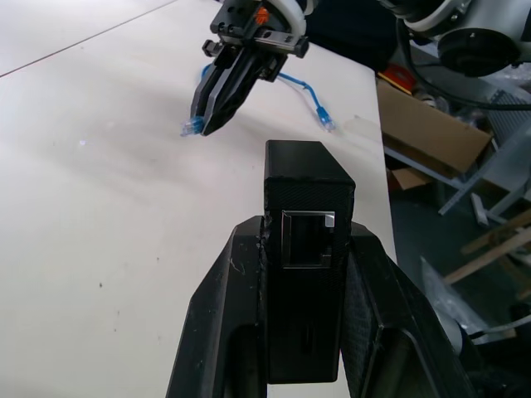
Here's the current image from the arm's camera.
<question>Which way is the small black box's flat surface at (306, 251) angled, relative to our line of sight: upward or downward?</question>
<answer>Down</answer>
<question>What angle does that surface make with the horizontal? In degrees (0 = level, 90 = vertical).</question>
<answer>54°</answer>
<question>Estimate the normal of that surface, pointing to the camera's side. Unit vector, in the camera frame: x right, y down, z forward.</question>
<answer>x=0.03, y=0.11, z=-0.99</answer>
